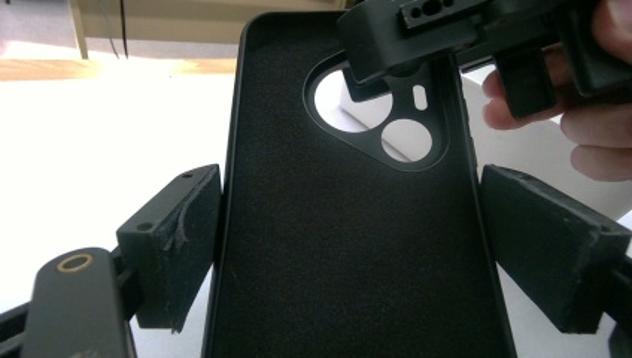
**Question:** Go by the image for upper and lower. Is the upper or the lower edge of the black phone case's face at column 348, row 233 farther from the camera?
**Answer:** upper

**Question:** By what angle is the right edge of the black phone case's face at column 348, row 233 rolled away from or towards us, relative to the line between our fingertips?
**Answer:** 0 deg

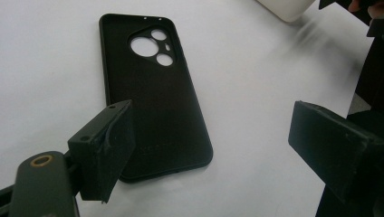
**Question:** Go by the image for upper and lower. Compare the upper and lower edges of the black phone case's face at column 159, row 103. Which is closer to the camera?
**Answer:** lower

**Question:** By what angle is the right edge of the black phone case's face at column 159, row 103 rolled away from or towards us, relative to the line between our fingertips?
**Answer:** 17 deg away

